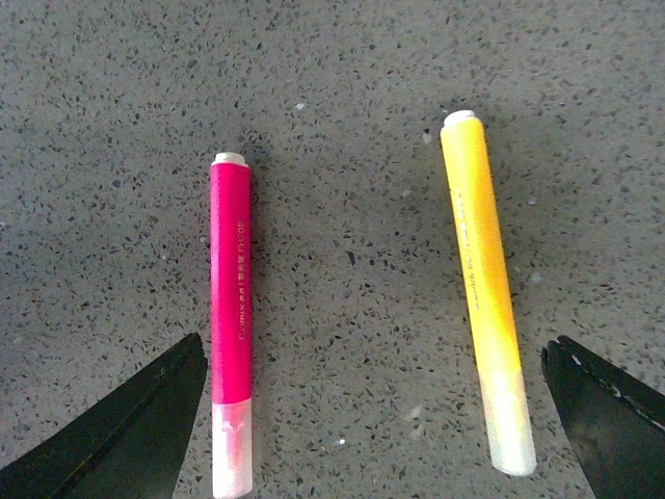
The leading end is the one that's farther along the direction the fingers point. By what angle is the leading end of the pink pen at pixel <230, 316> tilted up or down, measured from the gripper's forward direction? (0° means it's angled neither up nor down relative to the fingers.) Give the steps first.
Ends: upper <226, 152>; lower <235, 497>
Axis, lower to upper (right, down, forward): x=-0.04, y=-1.00, z=0.07
Fingers: x=0.01, y=-0.49, z=0.87
Result: 56° up

